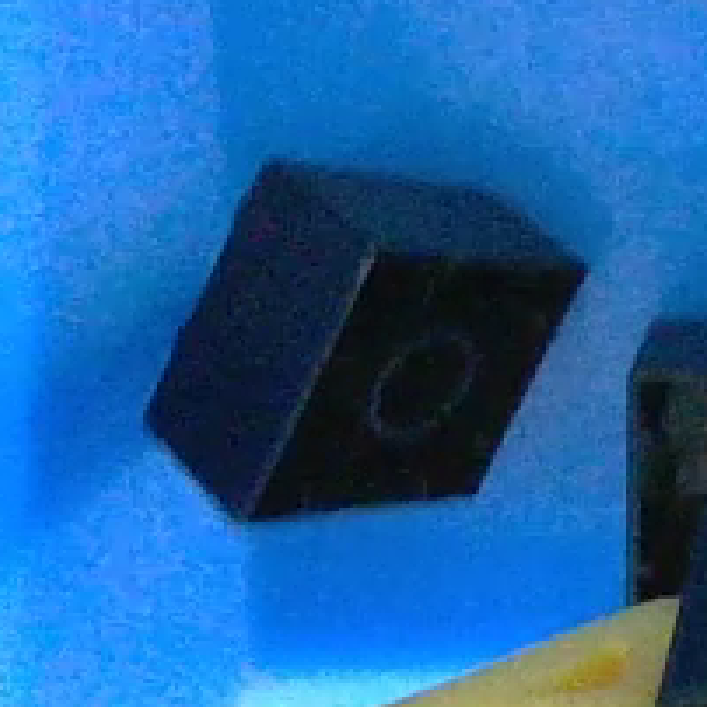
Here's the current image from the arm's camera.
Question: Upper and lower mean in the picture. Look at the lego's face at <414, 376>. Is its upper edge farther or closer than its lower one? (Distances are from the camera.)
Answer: Closer

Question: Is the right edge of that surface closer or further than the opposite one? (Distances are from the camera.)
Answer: Further

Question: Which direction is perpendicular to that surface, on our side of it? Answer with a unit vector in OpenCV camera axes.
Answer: (0.56, 0.51, -0.66)

